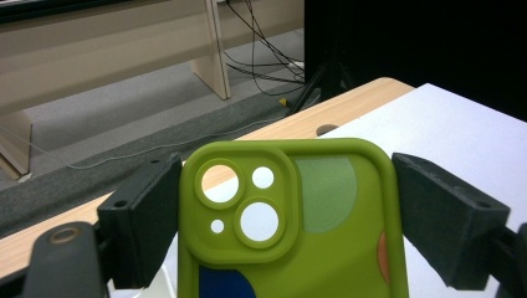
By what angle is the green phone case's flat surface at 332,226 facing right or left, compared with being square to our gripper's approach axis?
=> 0°.
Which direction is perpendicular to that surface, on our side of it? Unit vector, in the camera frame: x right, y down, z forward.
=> (0.00, -0.06, -1.00)
